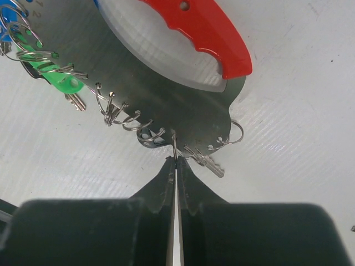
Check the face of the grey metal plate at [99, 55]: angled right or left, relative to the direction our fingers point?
Right

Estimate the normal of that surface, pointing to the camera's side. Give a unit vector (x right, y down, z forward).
(0.13, 0.30, -0.94)

